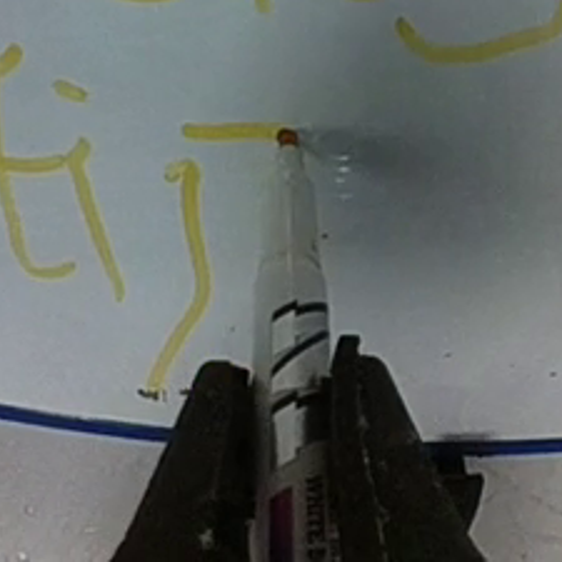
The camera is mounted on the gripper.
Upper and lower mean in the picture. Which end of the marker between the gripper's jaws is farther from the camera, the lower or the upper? Upper.
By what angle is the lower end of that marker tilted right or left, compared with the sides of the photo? 0 degrees.
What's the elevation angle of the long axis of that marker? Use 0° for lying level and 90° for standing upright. 41 degrees.
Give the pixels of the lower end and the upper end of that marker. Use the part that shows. (292, 561) and (291, 131)
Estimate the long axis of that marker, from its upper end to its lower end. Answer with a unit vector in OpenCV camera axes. (-0.01, 0.59, -0.80)
